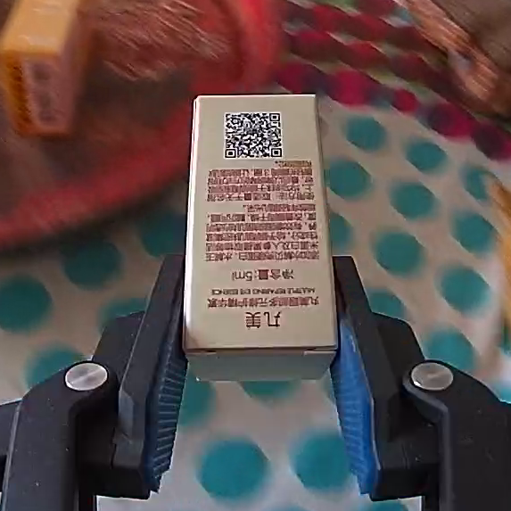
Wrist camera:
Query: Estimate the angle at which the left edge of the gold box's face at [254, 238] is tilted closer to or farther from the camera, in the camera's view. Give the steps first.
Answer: Normal (right, down, forward): [-0.02, -0.40, -0.91]
Result: 1 deg farther from the camera.
